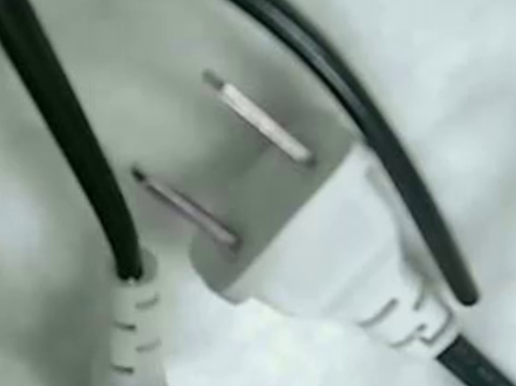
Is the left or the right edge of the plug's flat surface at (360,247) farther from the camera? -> Right.
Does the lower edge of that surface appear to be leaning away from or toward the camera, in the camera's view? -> Away.
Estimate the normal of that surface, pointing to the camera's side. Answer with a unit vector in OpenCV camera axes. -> x=0.41, y=0.48, z=-0.78
